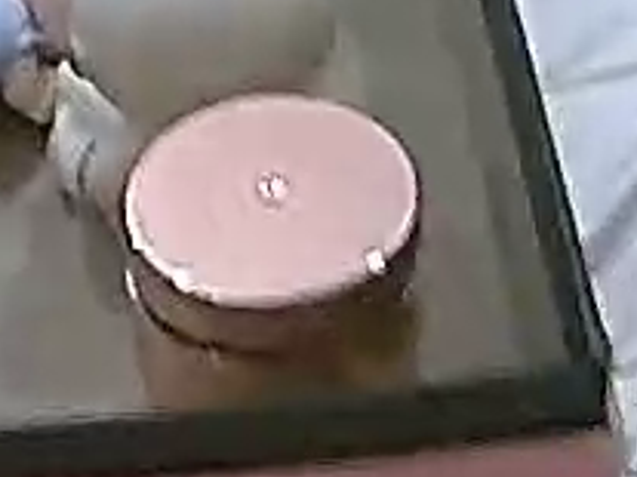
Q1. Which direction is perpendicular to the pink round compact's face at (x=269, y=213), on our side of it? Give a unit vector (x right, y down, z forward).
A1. x=-0.03, y=-0.67, z=-0.74

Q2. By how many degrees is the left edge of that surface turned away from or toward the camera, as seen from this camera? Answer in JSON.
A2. {"direction": "away", "degrees": 4}

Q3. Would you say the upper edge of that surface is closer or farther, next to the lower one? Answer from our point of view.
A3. Farther

